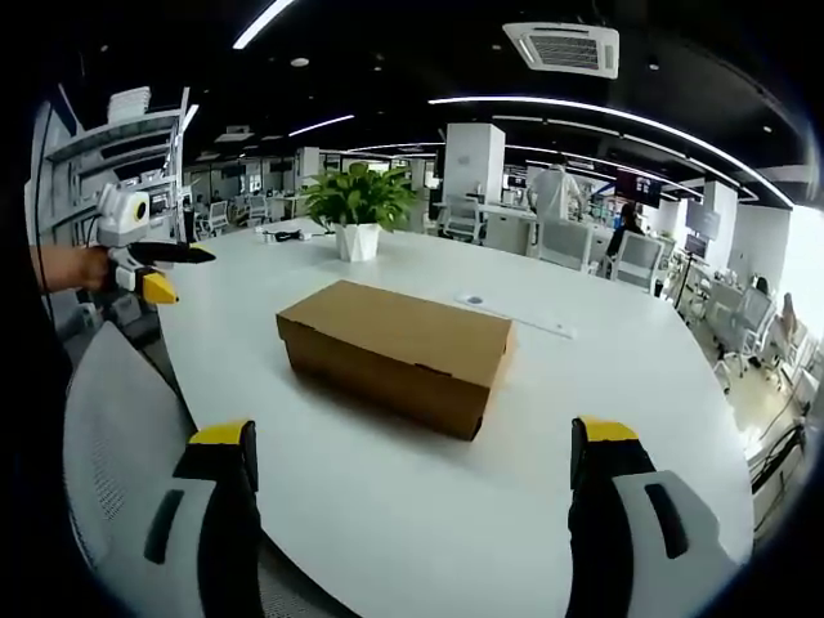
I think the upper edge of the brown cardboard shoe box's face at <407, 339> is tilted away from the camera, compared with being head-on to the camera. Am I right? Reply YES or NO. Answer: YES
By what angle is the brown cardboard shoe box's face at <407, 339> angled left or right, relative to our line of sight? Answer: 3° right.
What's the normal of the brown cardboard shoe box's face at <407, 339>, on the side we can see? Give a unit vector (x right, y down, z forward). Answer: x=0.04, y=-0.89, z=-0.46
